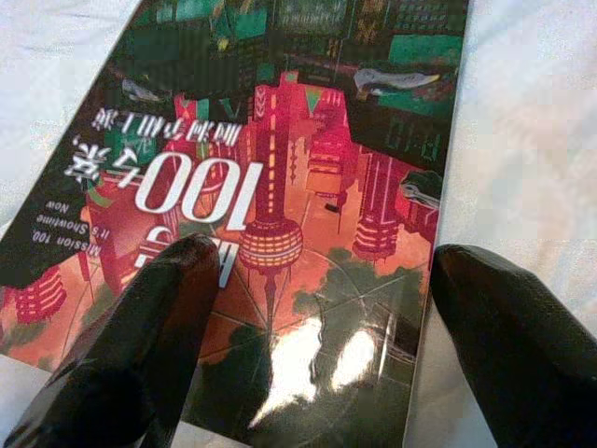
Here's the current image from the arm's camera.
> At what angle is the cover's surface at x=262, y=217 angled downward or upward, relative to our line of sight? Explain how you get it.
Normal (right, down, forward): (-0.16, -0.38, -0.91)
Result: Up by 24°
